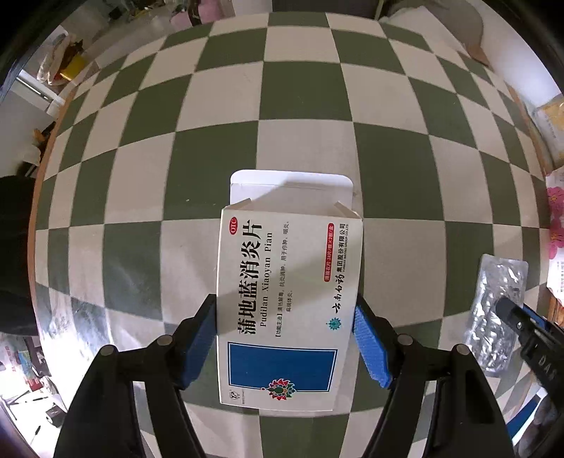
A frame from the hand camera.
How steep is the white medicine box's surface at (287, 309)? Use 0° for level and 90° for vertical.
4°
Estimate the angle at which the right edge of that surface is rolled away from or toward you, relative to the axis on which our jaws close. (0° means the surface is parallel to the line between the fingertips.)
0°
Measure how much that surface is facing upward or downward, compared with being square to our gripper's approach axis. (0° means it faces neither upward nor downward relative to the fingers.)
up by 17°
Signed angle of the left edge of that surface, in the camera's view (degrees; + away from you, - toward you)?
-2
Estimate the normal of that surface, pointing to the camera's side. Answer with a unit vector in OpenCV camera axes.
(0.01, -0.08, -1.00)
